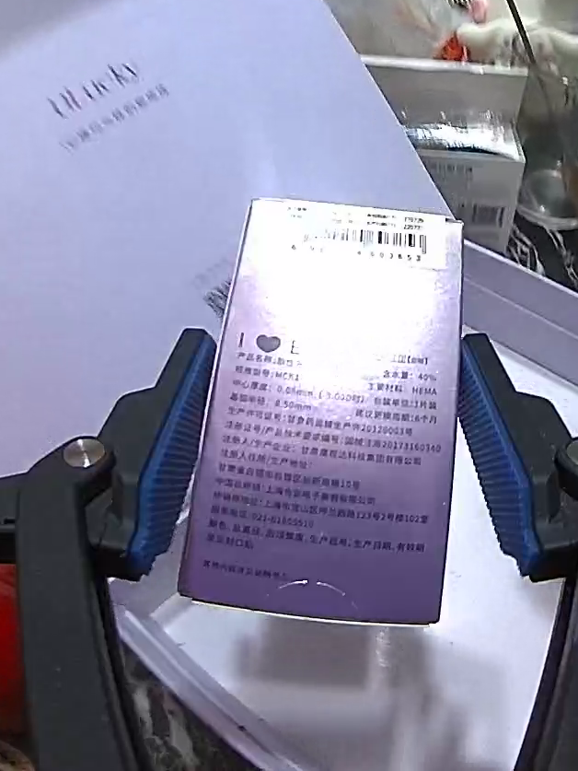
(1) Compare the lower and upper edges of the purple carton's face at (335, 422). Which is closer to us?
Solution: Lower.
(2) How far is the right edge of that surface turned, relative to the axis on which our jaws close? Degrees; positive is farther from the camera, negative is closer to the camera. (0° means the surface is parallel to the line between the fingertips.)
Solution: 1
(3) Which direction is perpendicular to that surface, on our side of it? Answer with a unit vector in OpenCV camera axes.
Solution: [-0.03, -0.21, -0.98]
